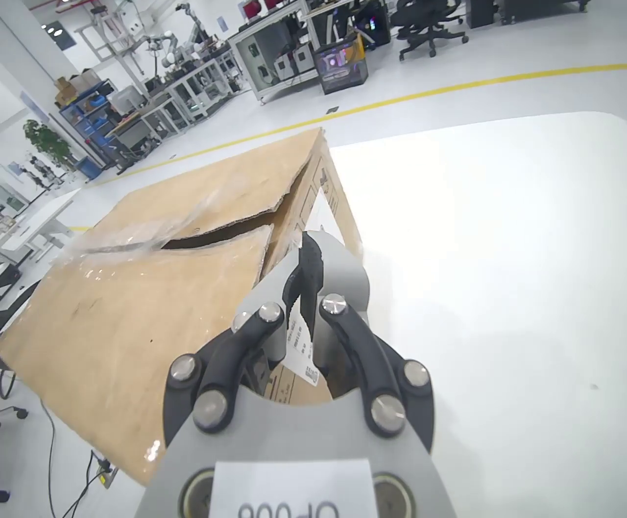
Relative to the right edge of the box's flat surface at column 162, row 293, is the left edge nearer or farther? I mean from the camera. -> Farther
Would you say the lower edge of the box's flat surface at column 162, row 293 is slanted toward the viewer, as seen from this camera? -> Yes
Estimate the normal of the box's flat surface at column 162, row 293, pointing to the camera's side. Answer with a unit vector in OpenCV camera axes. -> (-0.36, -0.53, -0.77)
